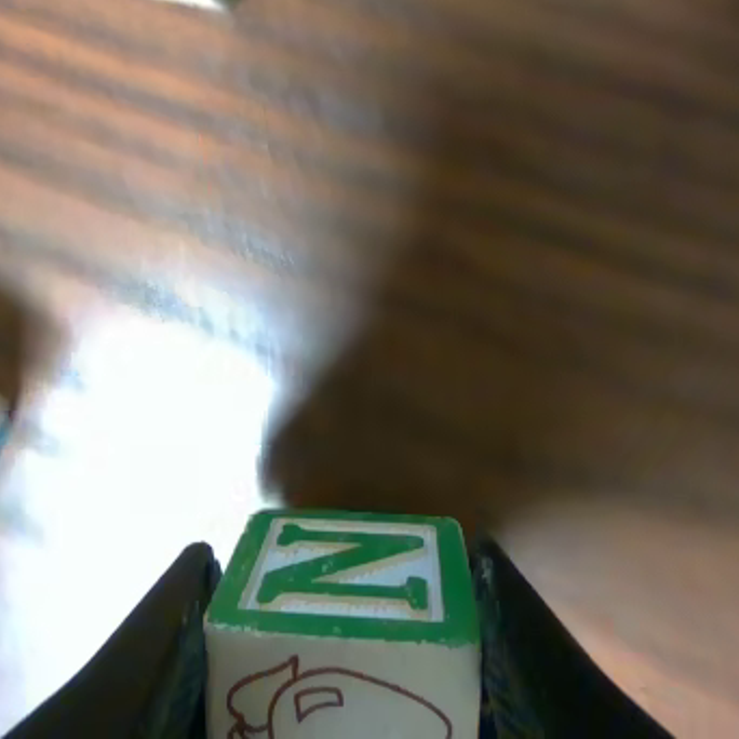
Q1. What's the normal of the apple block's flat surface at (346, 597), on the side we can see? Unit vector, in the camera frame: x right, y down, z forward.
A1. (0.04, -0.95, -0.31)

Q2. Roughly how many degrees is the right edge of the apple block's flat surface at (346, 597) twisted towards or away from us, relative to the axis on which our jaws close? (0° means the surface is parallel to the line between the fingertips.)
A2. 1° away.

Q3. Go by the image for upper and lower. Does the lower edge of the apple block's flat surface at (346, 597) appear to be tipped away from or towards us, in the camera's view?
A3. Towards.

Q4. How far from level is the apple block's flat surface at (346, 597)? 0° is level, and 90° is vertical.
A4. 89°.

